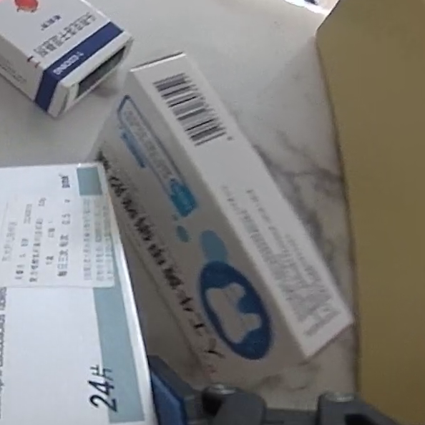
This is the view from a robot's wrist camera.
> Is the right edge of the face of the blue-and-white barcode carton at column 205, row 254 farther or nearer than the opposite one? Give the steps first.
Normal (right, down, forward): x=-0.74, y=0.38, z=-0.56
Result: Nearer
